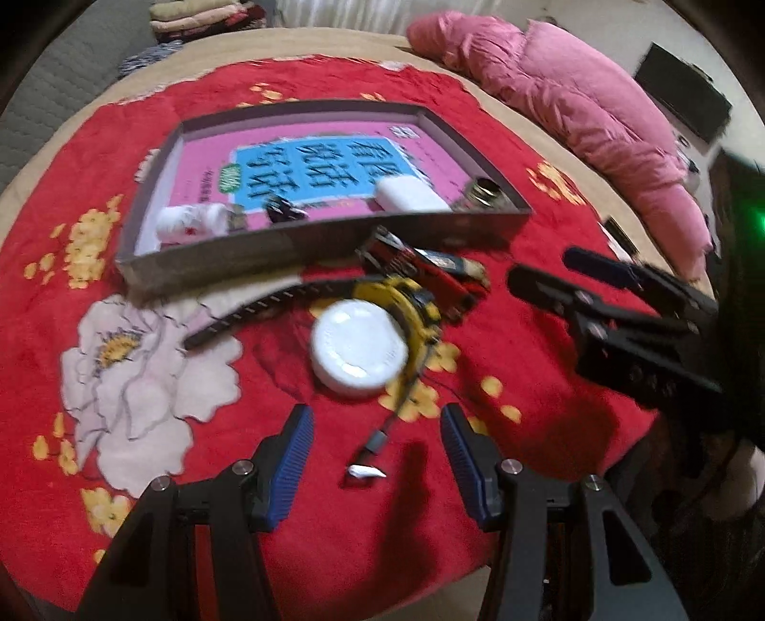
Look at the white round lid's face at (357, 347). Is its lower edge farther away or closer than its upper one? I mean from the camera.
Closer
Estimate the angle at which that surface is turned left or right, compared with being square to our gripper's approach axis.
Right by 18°
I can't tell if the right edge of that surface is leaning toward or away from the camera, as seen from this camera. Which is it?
Away
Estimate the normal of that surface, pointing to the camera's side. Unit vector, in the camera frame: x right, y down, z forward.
[0.27, -0.47, -0.84]
